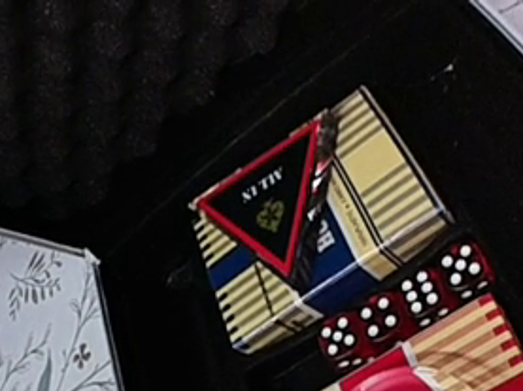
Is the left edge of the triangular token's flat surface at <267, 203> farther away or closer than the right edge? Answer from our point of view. farther away
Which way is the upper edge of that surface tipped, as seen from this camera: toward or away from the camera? away
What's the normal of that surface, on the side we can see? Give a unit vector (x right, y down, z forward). [-0.59, -0.43, -0.68]
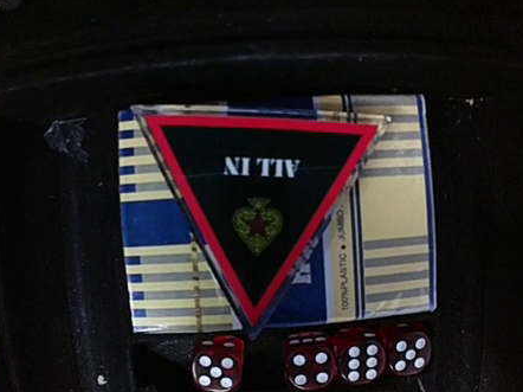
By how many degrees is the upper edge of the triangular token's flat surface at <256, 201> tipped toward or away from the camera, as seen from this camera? away by 1°
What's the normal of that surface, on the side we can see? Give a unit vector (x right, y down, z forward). [0.02, -0.03, -1.00]
